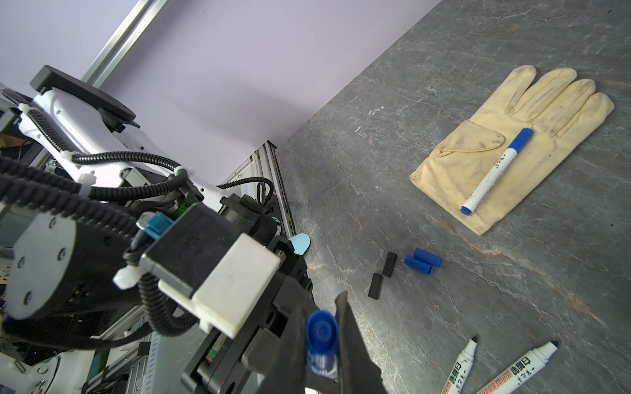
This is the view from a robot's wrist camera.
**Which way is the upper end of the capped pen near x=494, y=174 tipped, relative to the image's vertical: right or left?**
Right

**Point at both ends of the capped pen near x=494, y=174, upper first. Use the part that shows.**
x=530, y=128 and x=463, y=213

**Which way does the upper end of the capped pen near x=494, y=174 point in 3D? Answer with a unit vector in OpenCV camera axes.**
x=0.64, y=-0.76, z=-0.03

